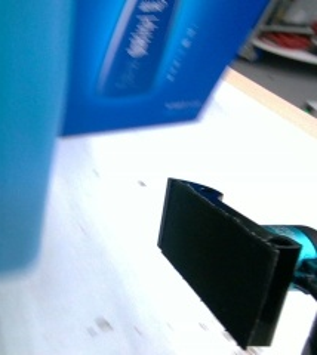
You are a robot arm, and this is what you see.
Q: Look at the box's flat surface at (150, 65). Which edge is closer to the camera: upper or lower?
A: upper
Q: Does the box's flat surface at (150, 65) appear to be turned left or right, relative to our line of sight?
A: right
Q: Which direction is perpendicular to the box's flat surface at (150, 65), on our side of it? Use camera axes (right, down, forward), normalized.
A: (0.53, 0.68, -0.52)
